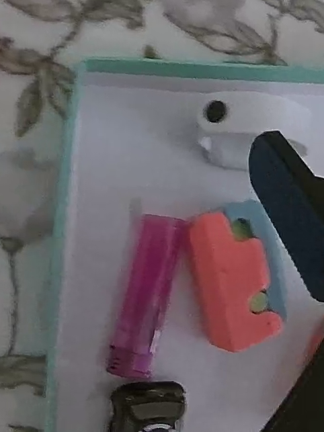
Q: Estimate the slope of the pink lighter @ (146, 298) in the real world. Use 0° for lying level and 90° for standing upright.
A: 1 degree
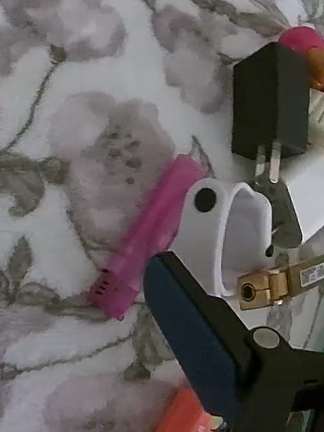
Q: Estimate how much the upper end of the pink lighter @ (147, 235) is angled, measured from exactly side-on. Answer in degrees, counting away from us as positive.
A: 18
